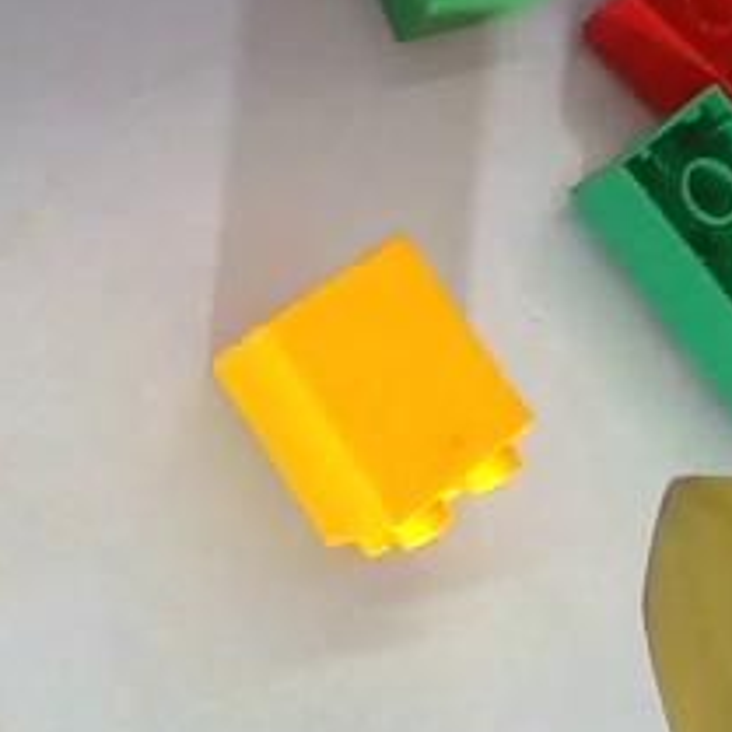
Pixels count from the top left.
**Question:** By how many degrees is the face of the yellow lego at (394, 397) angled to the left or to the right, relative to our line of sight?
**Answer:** 22 degrees right

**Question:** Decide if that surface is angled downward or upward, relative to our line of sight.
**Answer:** up

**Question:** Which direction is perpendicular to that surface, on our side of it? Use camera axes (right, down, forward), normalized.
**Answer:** x=0.36, y=-0.20, z=-0.91

